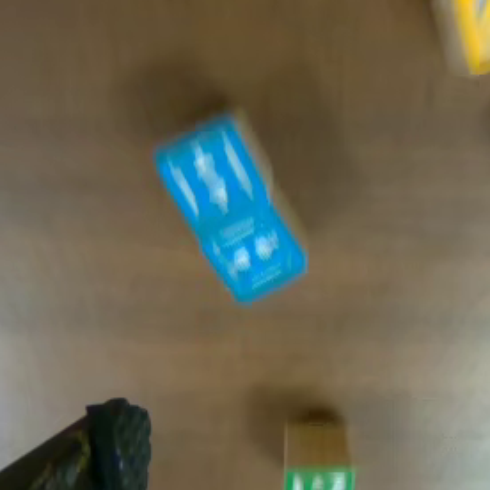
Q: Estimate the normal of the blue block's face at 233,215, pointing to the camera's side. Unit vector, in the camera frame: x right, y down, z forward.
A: [-0.04, 0.35, -0.94]
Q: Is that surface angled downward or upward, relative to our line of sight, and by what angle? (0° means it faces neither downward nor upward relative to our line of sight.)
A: 17 degrees downward.
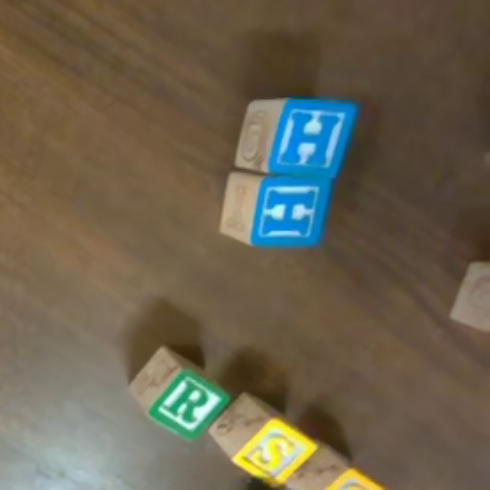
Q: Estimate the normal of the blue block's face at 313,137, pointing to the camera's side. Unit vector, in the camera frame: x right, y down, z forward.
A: [0.43, 0.21, -0.88]
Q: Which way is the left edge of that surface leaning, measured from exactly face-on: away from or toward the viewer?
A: Toward the viewer.
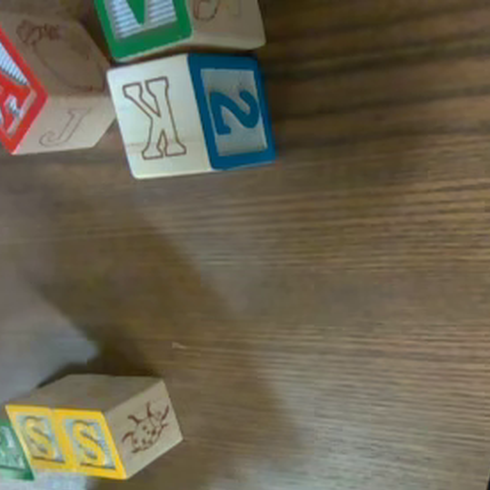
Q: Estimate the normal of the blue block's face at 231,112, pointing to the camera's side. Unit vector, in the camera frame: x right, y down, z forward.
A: [0.67, 0.01, -0.74]
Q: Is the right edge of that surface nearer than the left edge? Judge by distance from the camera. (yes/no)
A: No.
